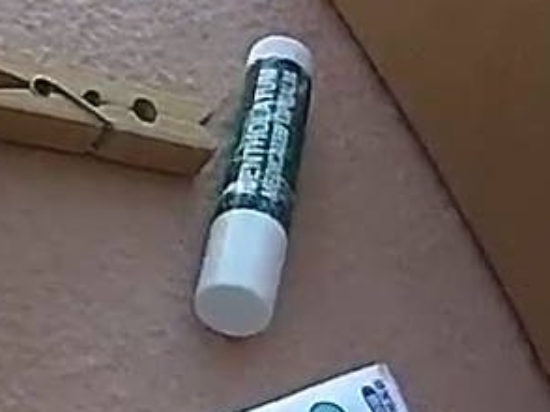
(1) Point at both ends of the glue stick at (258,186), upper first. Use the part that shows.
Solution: (280,35) and (229,336)
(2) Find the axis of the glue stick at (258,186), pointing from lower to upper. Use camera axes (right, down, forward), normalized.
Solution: (0.12, -0.75, 0.66)
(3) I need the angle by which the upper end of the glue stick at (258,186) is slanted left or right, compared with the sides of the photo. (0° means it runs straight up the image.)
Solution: Right by 10°
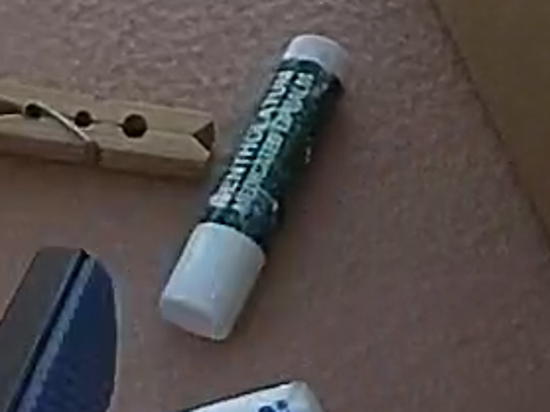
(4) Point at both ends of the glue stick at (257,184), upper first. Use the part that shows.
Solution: (326,37) and (187,330)
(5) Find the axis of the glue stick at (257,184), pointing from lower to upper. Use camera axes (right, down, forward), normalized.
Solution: (0.38, -0.82, 0.43)
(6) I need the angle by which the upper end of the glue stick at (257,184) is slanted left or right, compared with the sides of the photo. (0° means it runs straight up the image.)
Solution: Right by 25°
